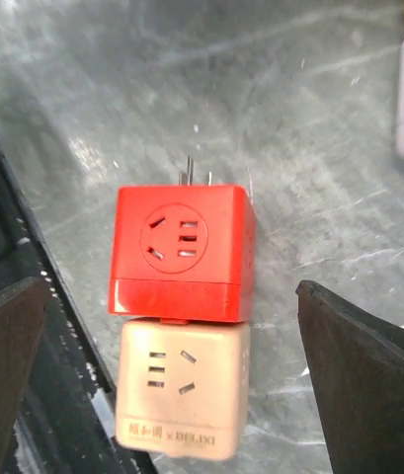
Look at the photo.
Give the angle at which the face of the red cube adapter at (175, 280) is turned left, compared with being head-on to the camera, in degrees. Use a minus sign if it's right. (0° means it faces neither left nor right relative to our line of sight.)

17

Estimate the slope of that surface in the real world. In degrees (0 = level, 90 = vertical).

6°

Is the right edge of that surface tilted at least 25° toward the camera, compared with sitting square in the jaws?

no

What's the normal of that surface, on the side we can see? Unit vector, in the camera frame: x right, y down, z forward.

(-0.24, -0.13, -0.96)

